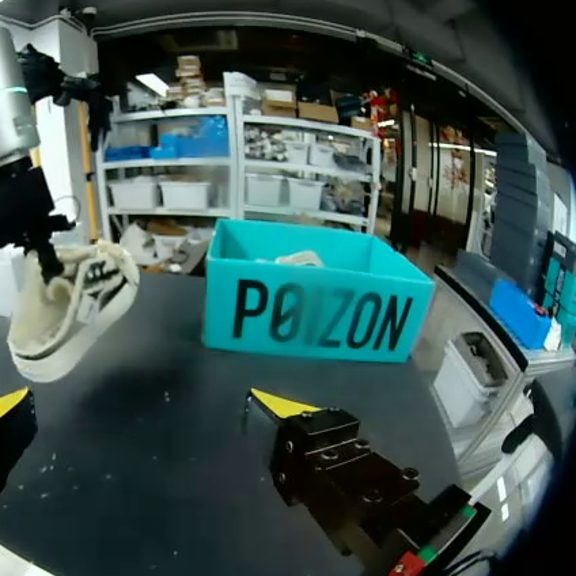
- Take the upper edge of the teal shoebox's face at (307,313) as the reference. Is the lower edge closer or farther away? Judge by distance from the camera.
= Farther away
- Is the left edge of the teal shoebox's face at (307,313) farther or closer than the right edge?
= Closer
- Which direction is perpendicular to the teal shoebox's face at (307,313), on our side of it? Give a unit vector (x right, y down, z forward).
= x=0.12, y=0.42, z=-0.90
